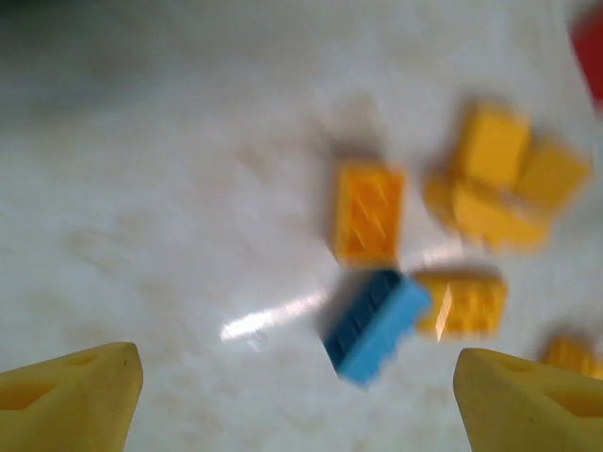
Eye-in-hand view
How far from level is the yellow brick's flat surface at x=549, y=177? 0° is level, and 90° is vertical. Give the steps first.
Normal (right, down, forward): x=-0.39, y=-0.17, z=-0.91
Up: x=0.19, y=0.27, z=-0.95
Result: 42°
